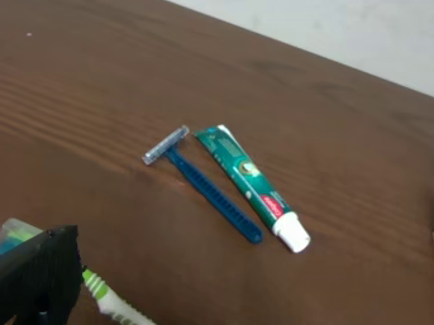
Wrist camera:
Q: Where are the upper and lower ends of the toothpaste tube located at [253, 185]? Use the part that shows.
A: [206, 125] and [303, 249]
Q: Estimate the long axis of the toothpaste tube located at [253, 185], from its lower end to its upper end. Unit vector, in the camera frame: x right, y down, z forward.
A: (-0.48, -0.64, 0.60)
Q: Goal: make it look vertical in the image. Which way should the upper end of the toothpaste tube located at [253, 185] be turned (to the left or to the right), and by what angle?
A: Turn it right by 38°.
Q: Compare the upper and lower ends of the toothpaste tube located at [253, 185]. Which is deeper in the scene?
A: Upper.
